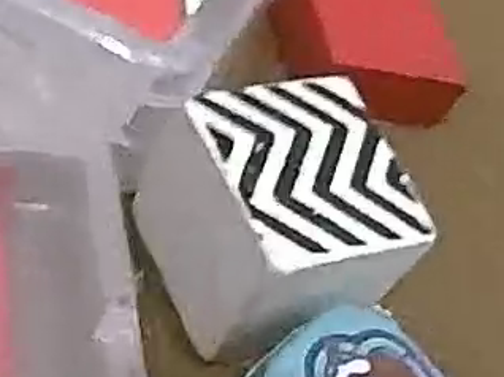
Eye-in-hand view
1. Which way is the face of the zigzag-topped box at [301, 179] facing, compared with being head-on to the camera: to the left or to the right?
to the right
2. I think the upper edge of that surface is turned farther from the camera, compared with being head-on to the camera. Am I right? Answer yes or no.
yes
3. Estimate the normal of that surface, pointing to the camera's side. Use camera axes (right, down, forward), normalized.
(0.36, -0.58, -0.73)
